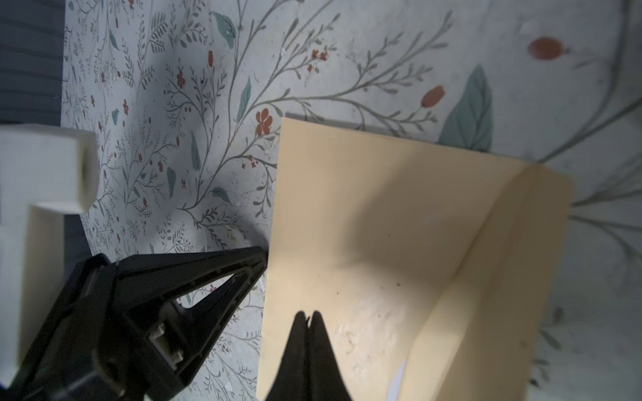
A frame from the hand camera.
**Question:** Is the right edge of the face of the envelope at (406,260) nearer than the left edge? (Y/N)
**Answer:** Y

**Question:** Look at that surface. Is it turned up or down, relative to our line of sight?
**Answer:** down

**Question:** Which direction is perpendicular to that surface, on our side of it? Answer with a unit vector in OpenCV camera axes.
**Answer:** [-0.53, 0.18, -0.83]

